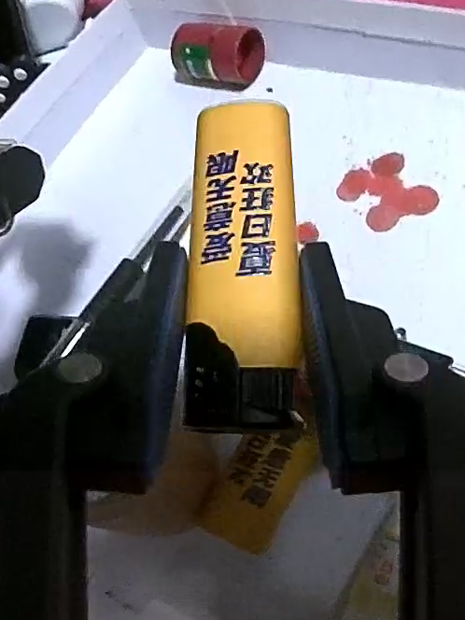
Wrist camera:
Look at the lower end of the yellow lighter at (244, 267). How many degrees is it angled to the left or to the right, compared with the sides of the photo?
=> 0 deg
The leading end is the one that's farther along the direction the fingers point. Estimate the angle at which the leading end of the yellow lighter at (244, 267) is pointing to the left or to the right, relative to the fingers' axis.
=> 1 deg to the right
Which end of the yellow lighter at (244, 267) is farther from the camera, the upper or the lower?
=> the upper end
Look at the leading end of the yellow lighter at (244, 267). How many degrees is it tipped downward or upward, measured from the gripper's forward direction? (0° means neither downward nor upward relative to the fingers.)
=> 33 deg upward
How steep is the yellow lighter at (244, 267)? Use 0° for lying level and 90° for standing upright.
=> 3 deg
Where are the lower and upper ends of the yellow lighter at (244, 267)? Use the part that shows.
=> (243, 431) and (245, 101)
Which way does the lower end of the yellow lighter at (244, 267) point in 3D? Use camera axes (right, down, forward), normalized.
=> x=-0.02, y=0.93, z=-0.37
